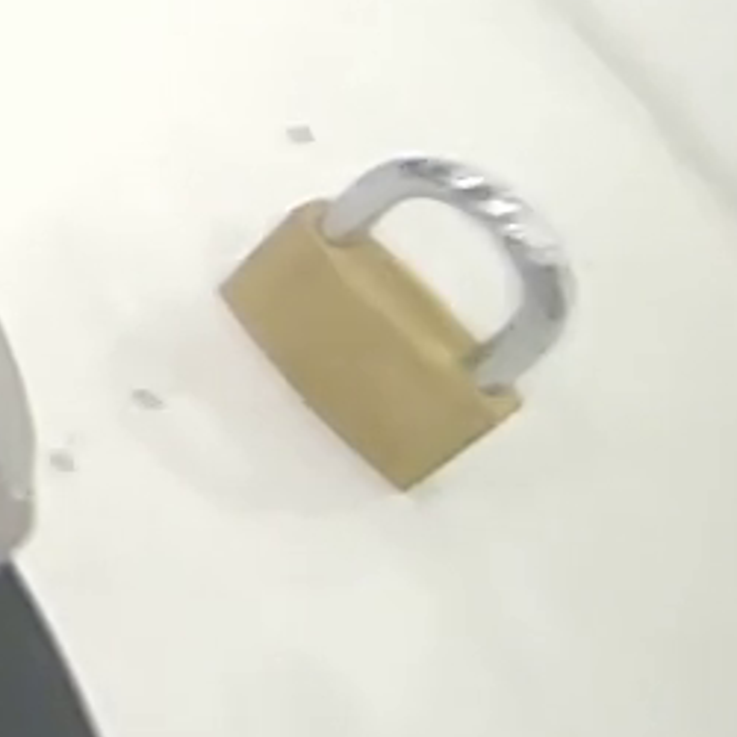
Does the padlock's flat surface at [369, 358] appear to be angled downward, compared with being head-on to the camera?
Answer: Yes
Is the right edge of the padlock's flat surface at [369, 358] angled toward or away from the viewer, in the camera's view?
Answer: Toward
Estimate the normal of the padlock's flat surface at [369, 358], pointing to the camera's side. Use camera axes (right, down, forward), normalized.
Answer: x=-0.57, y=0.44, z=-0.69
